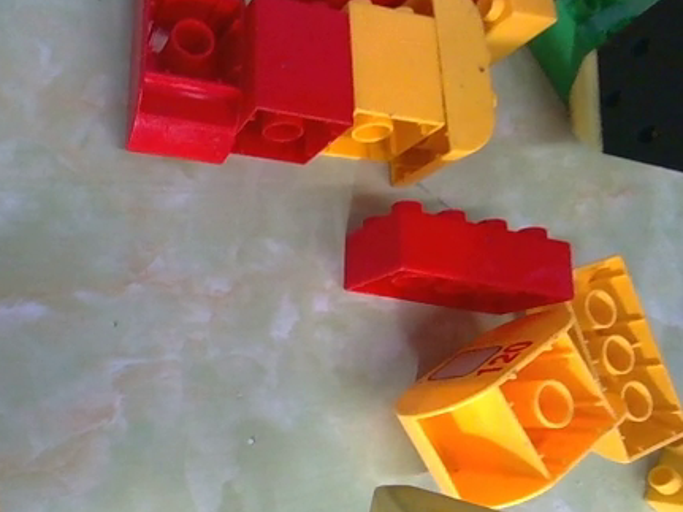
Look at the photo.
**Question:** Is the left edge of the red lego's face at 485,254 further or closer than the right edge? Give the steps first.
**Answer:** Normal (right, down, forward): x=0.50, y=-0.23, z=-0.84
Result: Closer.

